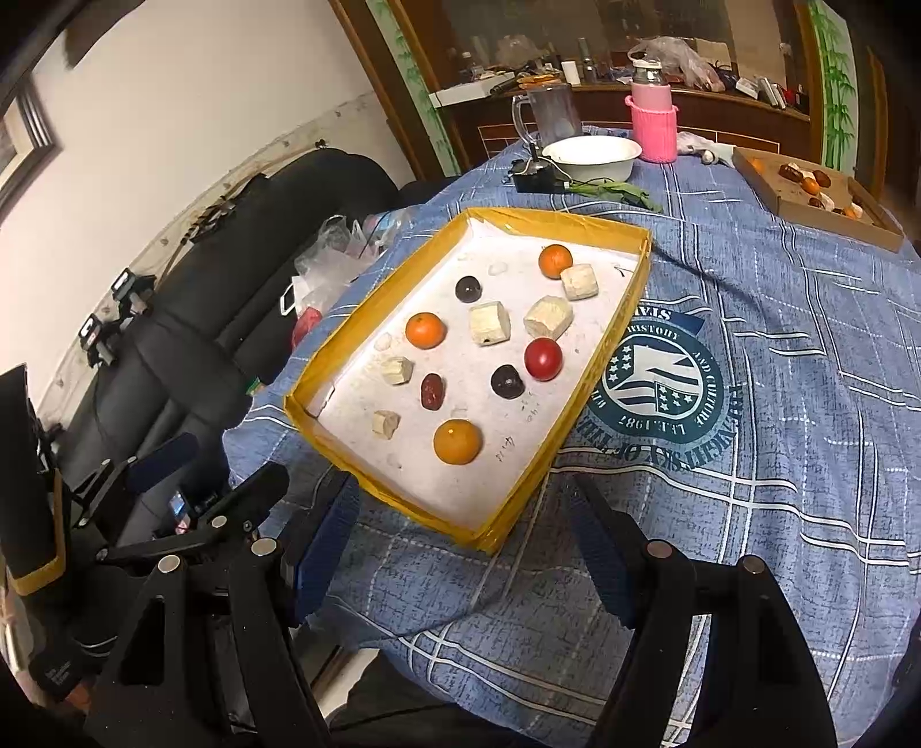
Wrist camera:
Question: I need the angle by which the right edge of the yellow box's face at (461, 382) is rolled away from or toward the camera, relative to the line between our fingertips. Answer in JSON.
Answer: {"direction": "toward", "degrees": 18}

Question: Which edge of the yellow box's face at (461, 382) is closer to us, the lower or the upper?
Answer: Lower.

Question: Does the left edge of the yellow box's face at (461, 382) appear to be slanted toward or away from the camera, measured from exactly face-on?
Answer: Away.

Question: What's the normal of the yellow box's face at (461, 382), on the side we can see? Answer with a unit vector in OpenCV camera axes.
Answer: x=-0.30, y=-0.59, z=-0.75

